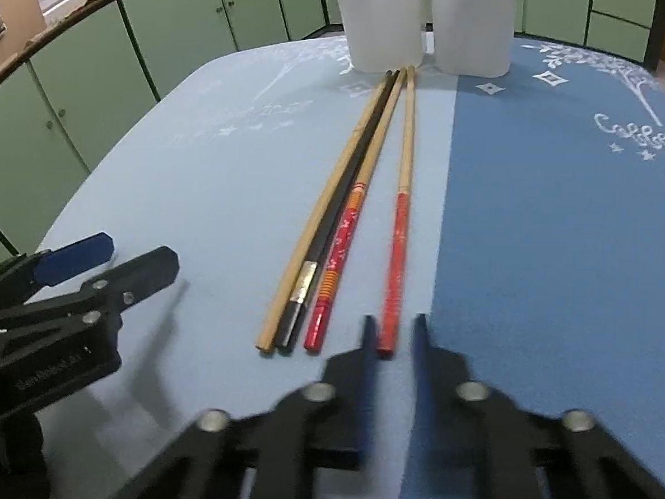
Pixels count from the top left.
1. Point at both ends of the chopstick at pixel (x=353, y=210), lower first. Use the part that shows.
(x=308, y=351) and (x=403, y=71)
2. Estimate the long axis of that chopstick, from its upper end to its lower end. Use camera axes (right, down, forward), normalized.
(-0.27, 0.79, -0.54)
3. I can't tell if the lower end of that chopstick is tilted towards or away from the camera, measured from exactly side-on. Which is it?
Towards.
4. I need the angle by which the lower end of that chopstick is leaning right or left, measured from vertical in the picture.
Left by 19°.
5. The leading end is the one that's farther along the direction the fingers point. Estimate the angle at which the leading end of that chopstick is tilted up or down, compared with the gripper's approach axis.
Up by 38°.
